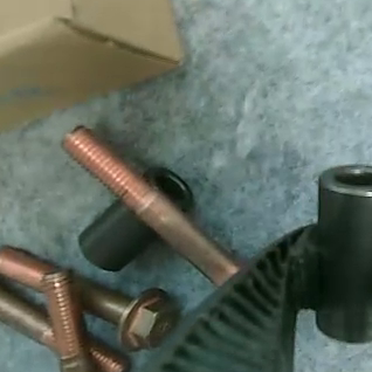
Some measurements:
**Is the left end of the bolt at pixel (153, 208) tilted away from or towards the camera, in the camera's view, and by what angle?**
away from the camera by 12°

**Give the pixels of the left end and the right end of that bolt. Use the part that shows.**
(68, 133) and (231, 277)

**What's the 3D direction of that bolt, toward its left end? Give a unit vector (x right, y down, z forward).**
[-0.71, -0.68, 0.19]

